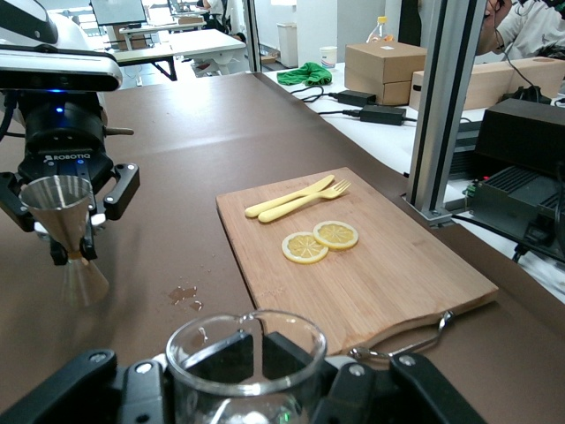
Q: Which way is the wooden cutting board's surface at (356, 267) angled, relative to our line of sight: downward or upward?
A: upward
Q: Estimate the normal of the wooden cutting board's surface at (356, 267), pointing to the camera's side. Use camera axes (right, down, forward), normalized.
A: [-0.06, -0.84, -0.55]
